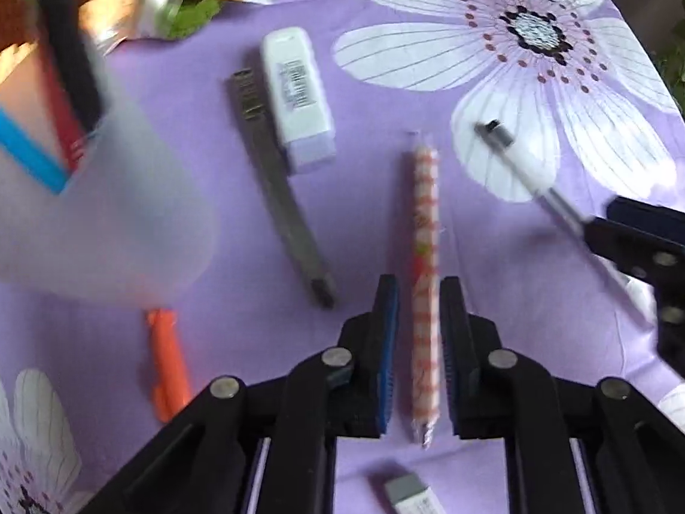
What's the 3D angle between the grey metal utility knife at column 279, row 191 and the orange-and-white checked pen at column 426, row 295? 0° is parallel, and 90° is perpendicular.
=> 28°
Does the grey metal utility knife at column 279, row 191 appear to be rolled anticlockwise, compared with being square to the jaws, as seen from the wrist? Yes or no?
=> yes
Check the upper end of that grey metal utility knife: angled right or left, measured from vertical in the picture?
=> left
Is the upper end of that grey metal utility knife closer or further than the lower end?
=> further
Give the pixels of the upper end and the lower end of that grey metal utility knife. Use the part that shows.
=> column 240, row 70 and column 328, row 308
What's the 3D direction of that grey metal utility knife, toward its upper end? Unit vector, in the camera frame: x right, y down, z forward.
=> [-0.41, -0.90, 0.13]
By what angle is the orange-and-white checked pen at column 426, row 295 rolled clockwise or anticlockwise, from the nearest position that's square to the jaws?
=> 0°
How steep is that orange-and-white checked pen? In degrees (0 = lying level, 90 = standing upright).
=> 0°
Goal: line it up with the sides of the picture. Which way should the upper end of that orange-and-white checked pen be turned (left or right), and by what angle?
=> 0°
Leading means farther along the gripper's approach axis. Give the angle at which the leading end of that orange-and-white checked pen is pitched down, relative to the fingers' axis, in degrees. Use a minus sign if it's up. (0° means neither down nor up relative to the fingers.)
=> -53
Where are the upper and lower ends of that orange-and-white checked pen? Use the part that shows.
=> column 426, row 140 and column 425, row 447
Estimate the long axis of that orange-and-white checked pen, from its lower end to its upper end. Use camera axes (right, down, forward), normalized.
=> [0.07, -0.98, 0.19]
